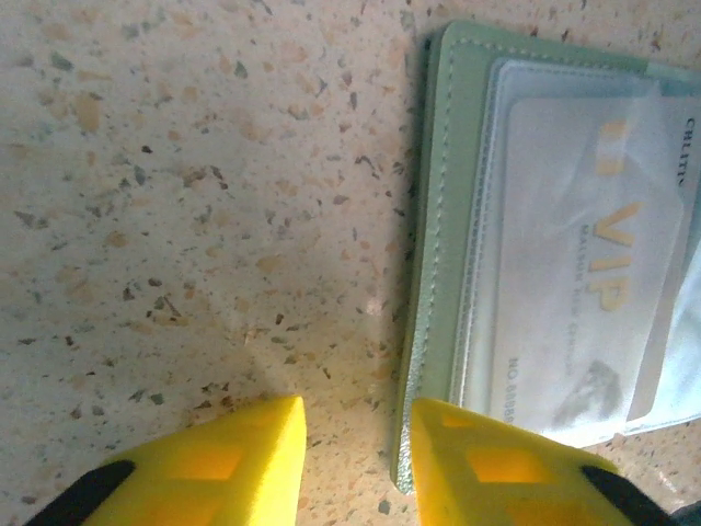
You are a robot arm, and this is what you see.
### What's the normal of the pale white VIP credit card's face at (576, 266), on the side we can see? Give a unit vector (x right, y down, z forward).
[0.36, 0.23, -0.90]

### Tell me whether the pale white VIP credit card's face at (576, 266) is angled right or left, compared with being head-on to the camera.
right

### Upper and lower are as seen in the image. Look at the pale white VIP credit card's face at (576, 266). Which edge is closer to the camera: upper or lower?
upper

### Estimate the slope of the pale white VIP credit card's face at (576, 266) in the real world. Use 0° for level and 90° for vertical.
3 deg

